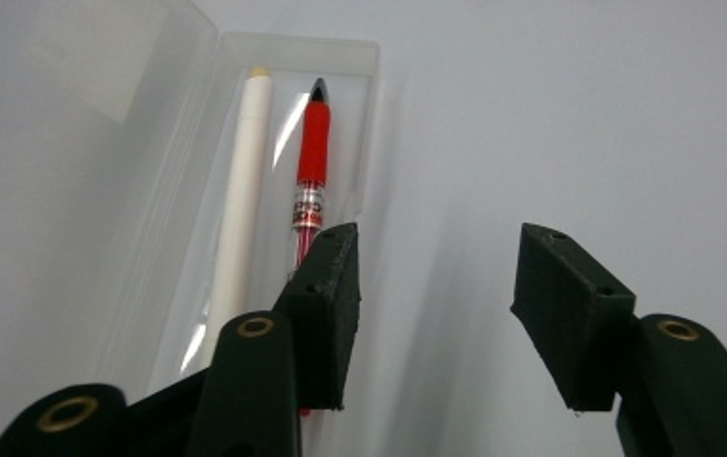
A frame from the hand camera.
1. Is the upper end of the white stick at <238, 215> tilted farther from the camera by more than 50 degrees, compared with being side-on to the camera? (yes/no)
no
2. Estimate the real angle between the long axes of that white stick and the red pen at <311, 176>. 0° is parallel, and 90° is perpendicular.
1 degree
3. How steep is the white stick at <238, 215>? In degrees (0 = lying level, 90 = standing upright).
1 degree
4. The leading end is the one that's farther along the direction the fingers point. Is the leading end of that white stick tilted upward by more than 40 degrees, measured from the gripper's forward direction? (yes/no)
yes
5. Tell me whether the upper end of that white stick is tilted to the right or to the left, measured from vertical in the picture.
right
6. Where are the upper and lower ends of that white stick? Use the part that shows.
<261, 67> and <217, 366>
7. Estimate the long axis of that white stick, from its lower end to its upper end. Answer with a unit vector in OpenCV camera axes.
(0.02, -0.93, 0.38)
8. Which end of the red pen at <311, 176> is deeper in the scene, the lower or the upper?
the upper end
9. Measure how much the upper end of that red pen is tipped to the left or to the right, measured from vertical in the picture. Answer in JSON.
{"direction": "right", "degrees": 6}
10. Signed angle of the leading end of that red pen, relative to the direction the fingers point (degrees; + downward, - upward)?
-51
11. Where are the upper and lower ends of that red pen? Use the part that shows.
<321, 79> and <302, 270>
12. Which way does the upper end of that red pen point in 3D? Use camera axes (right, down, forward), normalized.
(0.04, -0.93, 0.37)
